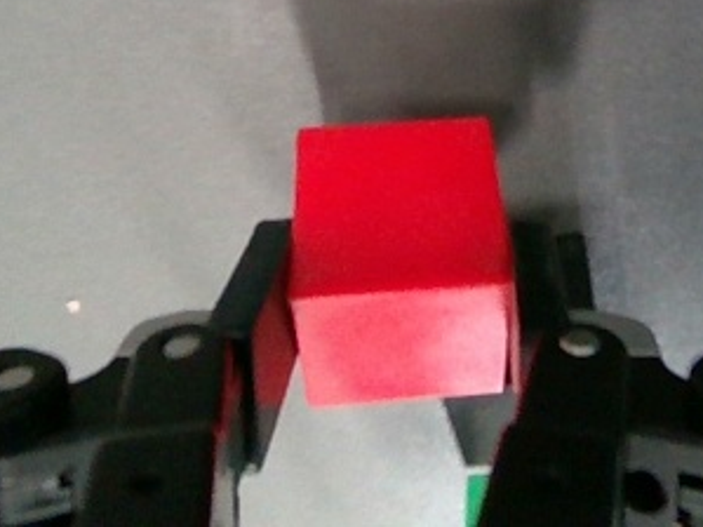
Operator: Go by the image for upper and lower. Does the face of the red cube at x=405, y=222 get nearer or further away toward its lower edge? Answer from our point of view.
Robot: Nearer.
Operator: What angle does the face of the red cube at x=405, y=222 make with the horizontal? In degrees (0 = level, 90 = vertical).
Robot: 85°.
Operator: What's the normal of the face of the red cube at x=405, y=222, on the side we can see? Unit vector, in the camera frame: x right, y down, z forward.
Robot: [-0.05, -0.52, -0.85]
